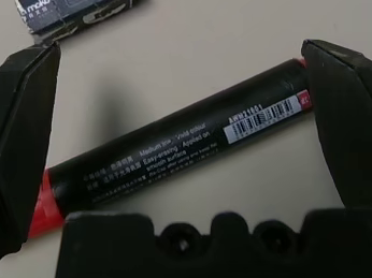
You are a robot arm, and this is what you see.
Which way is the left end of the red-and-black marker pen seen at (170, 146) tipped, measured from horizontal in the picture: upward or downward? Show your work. Ends: left (20, 212); right (312, 81)
Result: Down.
